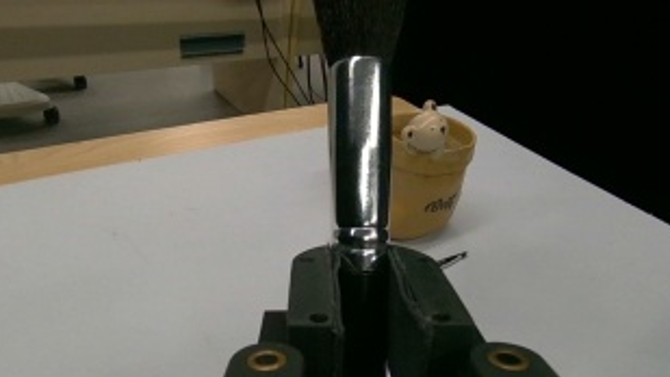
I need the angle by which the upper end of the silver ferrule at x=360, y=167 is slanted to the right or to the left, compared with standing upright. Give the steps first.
Ends: upper x=360, y=56; lower x=360, y=269
Axis, lower to upper (right, down, forward): [-0.01, -0.99, 0.10]
Up: [0.13, -0.85, -0.51]
Result: to the left by 13 degrees

